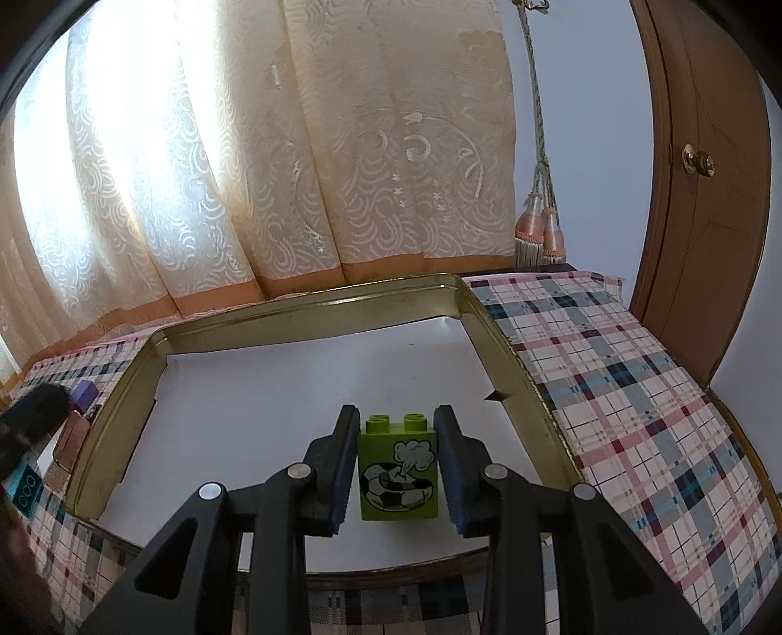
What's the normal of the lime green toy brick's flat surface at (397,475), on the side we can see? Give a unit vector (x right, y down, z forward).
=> [-0.05, -0.07, -1.00]
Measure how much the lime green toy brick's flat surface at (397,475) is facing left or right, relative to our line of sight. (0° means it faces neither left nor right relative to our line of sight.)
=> left by 1 degree
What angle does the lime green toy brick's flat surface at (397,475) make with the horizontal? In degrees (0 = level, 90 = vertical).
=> 52 degrees
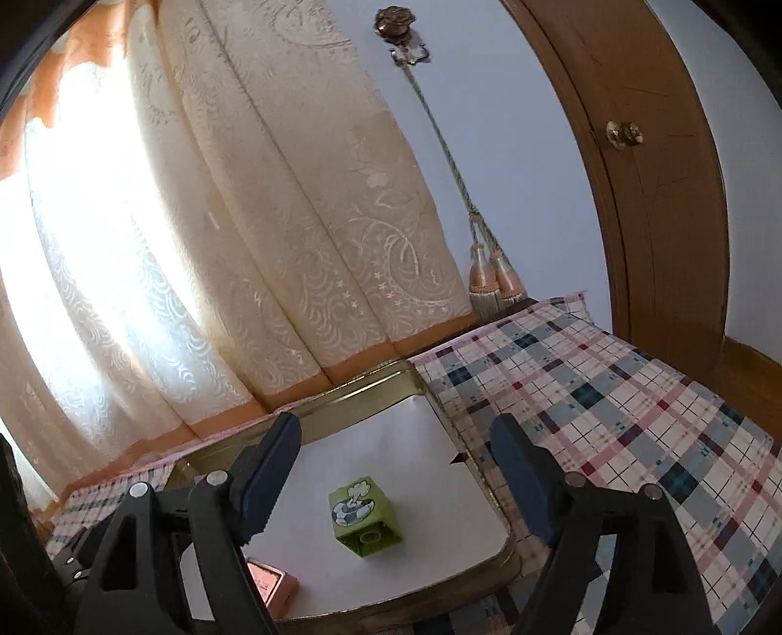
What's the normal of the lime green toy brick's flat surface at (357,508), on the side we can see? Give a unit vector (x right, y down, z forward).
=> [-0.41, -0.85, -0.32]
